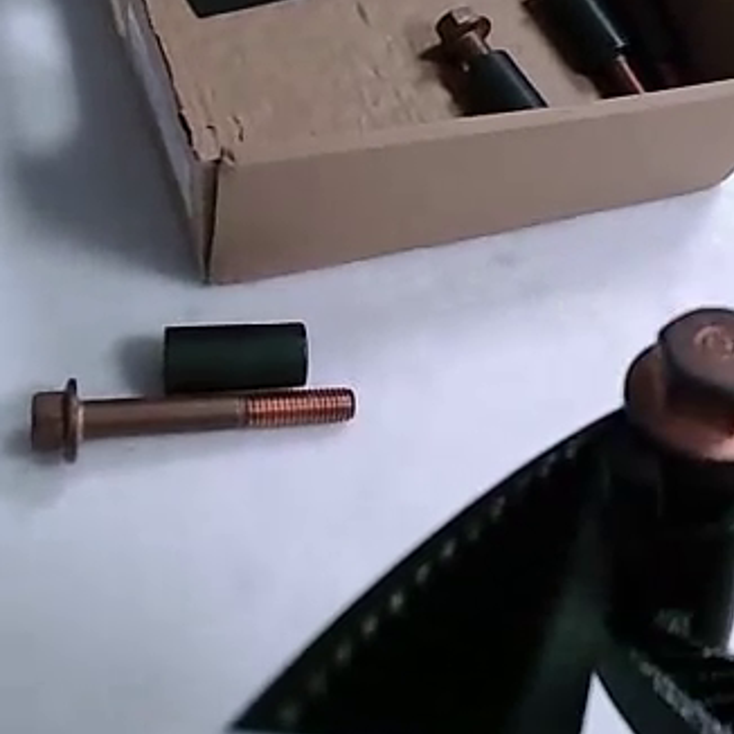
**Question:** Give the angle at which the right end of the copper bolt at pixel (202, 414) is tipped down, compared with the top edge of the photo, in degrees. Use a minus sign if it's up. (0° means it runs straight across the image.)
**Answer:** -3

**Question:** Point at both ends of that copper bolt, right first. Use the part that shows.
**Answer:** (354, 405) and (32, 423)

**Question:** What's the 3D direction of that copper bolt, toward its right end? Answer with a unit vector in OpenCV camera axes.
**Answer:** (0.98, -0.02, 0.21)

